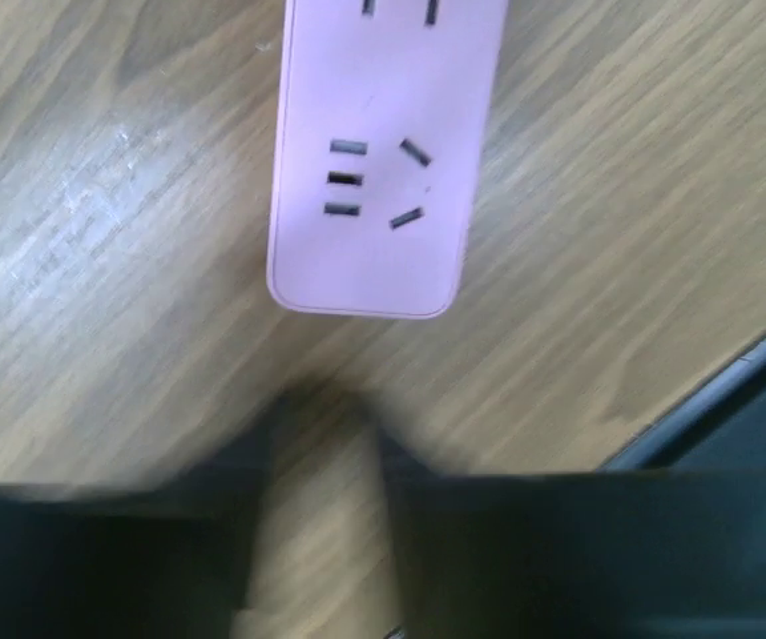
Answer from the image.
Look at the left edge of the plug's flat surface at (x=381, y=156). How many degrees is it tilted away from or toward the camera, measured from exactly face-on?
12 deg toward

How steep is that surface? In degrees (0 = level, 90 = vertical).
0 deg

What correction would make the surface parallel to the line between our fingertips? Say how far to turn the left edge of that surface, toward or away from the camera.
turn it 8 deg away from the camera

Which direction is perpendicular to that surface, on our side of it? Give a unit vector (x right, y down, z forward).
x=0.20, y=0.34, z=-0.92

